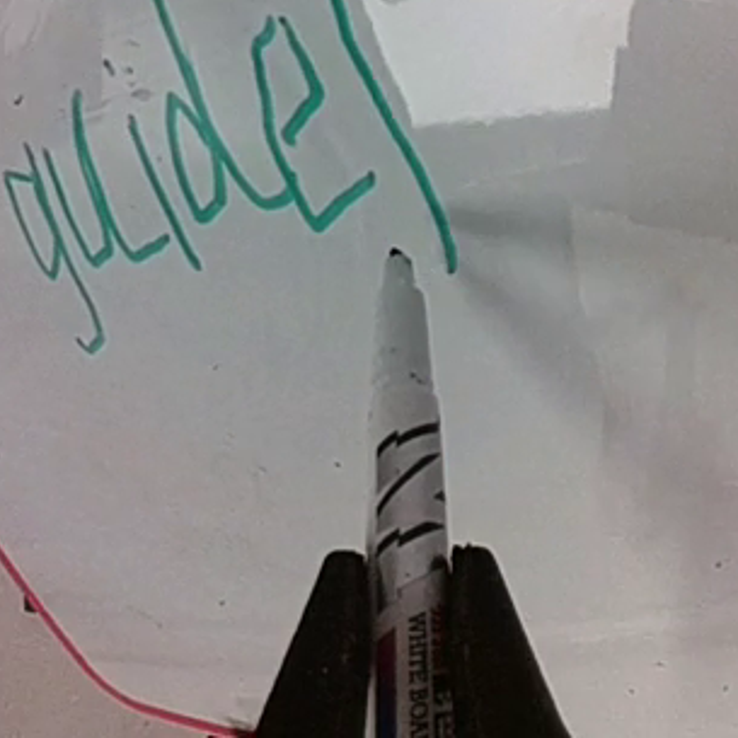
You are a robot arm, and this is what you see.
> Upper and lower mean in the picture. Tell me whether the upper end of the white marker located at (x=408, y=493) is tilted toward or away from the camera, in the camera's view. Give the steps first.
Ends: upper (x=402, y=250); lower (x=414, y=737)
Axis, lower to upper (right, down, forward): (0.02, -0.69, 0.73)
Result: away
